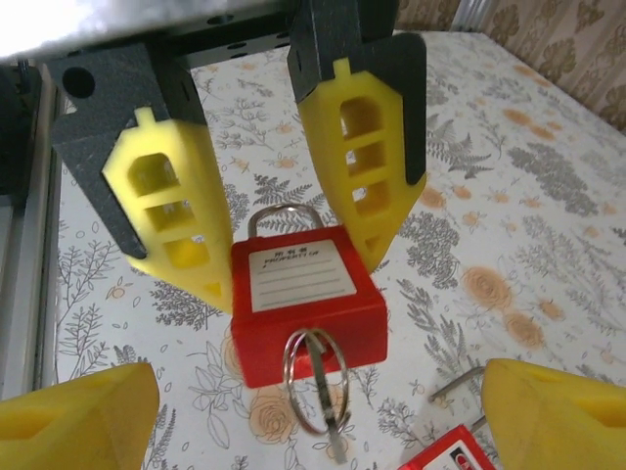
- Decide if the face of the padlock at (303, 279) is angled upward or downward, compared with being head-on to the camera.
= upward
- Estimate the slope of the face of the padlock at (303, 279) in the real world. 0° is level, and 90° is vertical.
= 24°
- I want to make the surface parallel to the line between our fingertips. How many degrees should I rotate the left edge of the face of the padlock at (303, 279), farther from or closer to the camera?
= turn it closer to the camera by 4°
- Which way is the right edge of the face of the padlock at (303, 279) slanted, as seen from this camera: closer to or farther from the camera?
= closer to the camera
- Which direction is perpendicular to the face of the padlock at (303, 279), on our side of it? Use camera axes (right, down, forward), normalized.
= (-0.09, -0.87, -0.48)
